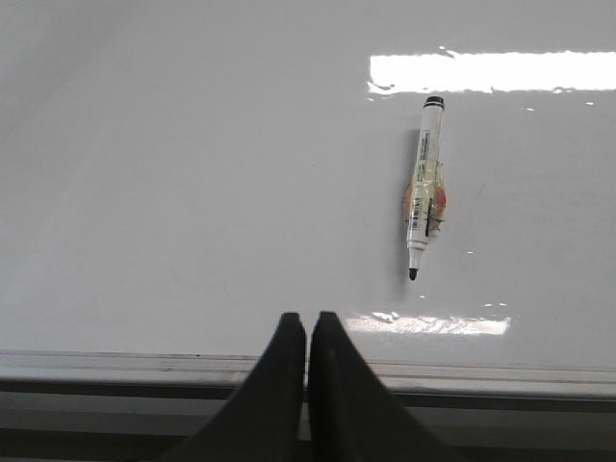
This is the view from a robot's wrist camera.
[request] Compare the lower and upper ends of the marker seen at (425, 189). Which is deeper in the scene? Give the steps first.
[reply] Ends: upper (434, 96); lower (416, 280)
Axis, lower to upper (right, down, forward): [0.15, -0.97, 0.18]
Result: upper
